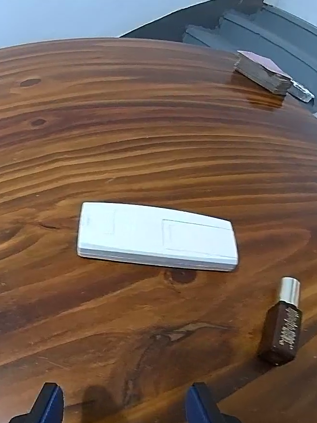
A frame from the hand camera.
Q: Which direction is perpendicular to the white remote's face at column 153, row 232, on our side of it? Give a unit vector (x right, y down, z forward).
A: (0.23, -0.62, -0.75)
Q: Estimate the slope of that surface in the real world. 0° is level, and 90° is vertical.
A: 3°
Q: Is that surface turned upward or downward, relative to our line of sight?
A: up
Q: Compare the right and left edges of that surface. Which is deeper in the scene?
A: right
